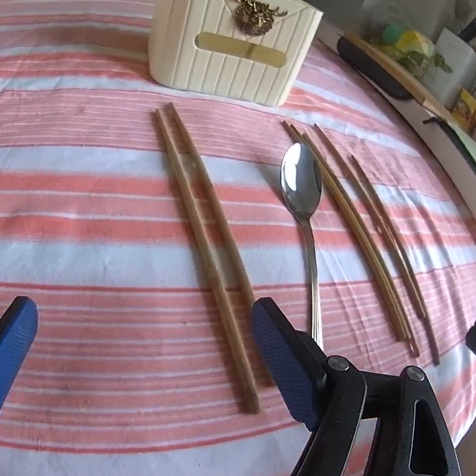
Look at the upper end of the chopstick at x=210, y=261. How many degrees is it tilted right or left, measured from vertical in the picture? Left by 18 degrees.
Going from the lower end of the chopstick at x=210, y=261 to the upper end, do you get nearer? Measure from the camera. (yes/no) No.
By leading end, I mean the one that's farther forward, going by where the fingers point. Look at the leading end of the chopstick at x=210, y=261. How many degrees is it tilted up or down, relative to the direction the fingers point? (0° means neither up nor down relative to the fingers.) Up by 40 degrees.
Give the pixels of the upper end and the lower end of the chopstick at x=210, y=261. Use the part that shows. x=155, y=110 and x=254, y=413
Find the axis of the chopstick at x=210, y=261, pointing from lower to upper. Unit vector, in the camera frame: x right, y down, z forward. x=-0.34, y=-0.84, z=0.42
